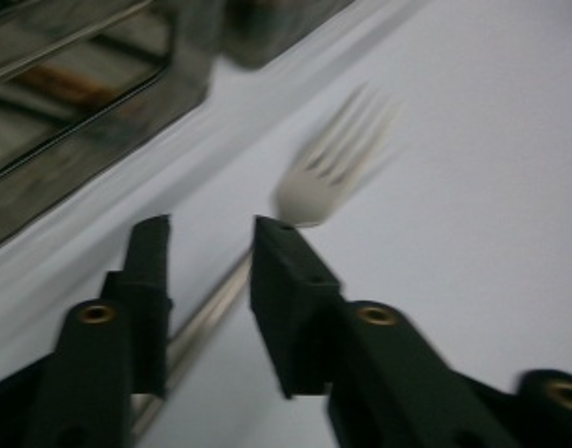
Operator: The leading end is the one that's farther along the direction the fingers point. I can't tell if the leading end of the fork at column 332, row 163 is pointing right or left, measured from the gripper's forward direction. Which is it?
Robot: right
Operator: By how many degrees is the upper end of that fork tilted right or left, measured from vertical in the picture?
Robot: 36 degrees right
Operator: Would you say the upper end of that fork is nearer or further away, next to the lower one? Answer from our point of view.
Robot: further away
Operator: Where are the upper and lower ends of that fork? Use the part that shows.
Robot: column 381, row 97 and column 288, row 223
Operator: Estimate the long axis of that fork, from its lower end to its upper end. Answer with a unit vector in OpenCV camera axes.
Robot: [0.47, -0.66, 0.59]
